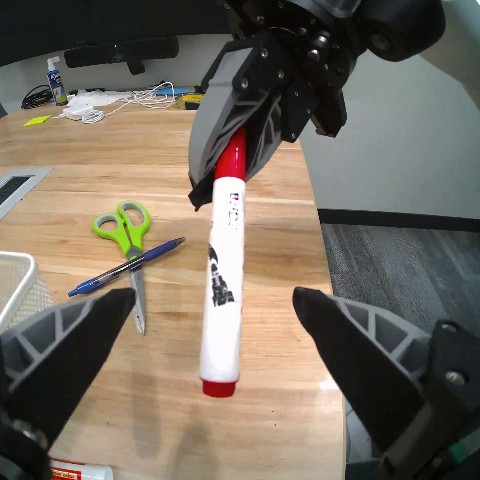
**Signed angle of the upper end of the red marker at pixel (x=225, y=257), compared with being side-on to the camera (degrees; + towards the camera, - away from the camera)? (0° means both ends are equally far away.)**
-16

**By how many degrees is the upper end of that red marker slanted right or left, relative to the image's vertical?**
3 deg right

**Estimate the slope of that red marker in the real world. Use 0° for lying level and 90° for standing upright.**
29 deg

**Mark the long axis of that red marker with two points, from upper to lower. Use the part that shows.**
(x=231, y=126) and (x=218, y=397)

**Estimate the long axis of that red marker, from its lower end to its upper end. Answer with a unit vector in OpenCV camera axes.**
x=0.03, y=-0.96, z=0.28

